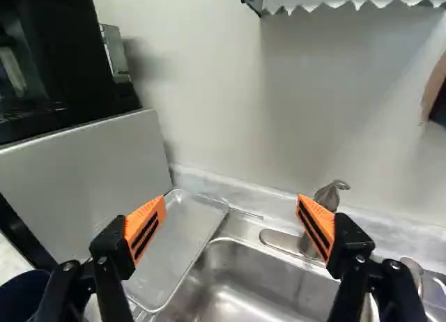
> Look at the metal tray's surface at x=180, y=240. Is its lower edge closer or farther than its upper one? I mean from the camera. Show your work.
Normal (right, down, forward): x=-0.04, y=-0.87, z=-0.50
Result: Closer
